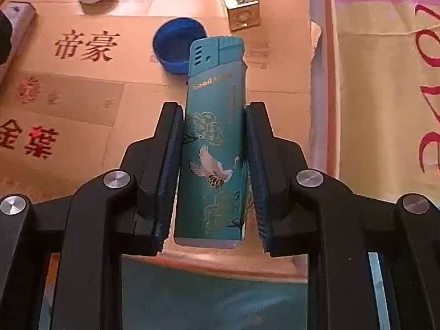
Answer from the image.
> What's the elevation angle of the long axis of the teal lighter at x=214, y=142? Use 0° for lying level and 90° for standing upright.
4°
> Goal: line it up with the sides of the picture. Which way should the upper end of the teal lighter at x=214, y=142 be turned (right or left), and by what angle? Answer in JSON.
{"turn": "left", "degrees": 2}
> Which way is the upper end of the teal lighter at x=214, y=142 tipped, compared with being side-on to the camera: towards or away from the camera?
Away
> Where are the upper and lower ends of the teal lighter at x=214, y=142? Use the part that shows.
x=217, y=35 and x=210, y=247
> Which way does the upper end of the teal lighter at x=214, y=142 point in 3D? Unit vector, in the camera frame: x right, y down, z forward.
(0.02, -0.93, 0.36)
